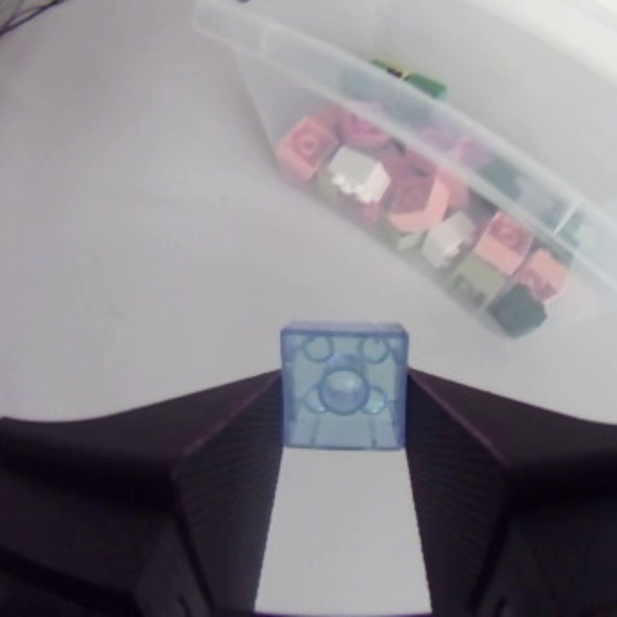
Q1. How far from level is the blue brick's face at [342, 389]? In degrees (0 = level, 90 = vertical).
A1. 19°

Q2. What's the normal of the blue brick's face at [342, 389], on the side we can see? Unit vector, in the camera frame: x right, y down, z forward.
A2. x=-0.13, y=0.02, z=-0.99

